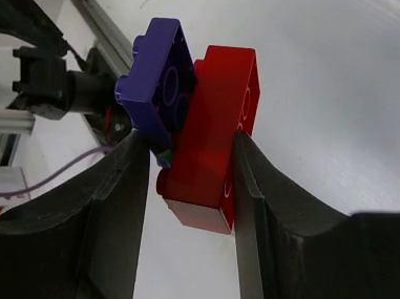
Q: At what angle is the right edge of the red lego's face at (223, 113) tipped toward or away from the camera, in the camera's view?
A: Toward by 5 degrees
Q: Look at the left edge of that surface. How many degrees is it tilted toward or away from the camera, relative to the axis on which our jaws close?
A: Away by 6 degrees
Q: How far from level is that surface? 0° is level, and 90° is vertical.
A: 48 degrees
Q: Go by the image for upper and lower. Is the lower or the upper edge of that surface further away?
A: Upper
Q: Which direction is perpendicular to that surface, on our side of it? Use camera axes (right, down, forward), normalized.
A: [-0.13, -0.42, -0.90]
